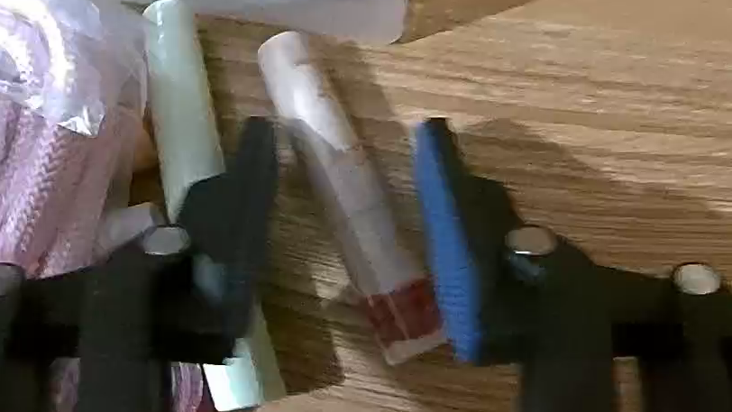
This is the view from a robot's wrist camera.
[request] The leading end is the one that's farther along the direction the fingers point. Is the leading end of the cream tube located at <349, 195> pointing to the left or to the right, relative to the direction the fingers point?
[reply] to the left
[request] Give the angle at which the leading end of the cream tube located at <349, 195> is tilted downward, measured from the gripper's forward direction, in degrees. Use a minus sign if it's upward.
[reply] -34
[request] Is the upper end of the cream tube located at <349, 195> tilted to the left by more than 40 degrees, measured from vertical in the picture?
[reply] nope
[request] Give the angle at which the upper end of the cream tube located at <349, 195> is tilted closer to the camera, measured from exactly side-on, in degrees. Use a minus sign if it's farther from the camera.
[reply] -21
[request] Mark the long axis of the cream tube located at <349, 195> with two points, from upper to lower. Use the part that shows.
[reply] <278, 34> and <424, 351>
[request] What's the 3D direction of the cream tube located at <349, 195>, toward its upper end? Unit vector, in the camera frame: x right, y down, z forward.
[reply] [-0.40, -0.87, 0.29]
